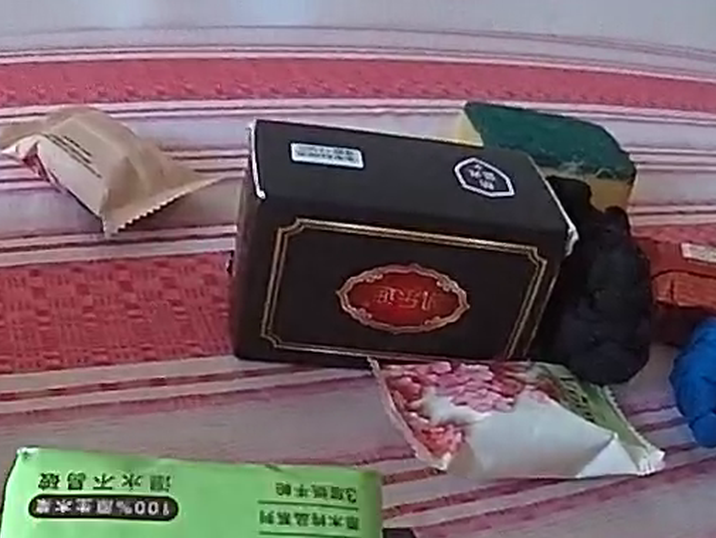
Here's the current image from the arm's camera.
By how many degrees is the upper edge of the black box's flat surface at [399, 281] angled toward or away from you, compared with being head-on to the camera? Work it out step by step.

Normal (right, down, forward): [0.10, 0.60, -0.79]
Result: 38° toward me

